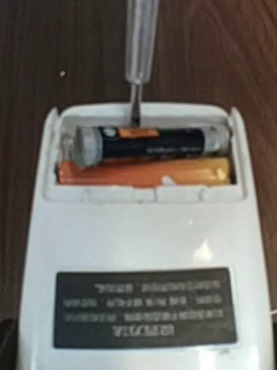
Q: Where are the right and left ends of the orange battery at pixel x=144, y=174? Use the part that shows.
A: x=230, y=170 and x=58, y=177
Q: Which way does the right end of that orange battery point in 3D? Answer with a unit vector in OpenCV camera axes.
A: (1.00, -0.04, 0.03)
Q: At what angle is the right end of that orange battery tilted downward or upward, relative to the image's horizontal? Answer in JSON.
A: {"direction": "up", "degrees": 2}
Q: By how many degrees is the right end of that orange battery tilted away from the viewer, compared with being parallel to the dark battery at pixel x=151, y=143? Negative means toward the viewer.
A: 2
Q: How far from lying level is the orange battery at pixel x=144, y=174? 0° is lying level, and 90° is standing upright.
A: 13 degrees
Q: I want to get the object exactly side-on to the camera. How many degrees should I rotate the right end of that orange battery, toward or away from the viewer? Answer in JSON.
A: {"turn": "toward", "degrees": 2}
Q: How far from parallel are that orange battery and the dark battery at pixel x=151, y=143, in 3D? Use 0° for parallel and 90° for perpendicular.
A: 2 degrees
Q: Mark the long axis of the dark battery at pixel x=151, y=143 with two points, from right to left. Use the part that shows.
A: x=230, y=141 and x=71, y=145
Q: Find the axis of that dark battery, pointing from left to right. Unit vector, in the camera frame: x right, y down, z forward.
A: (1.00, -0.03, 0.00)
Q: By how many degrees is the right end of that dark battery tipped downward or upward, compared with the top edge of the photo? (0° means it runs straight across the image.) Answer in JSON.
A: {"direction": "up", "degrees": 2}
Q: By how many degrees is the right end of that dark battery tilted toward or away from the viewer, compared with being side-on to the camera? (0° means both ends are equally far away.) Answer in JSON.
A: {"direction": "away", "degrees": 2}
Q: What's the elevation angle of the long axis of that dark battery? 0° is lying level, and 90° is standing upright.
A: 12 degrees
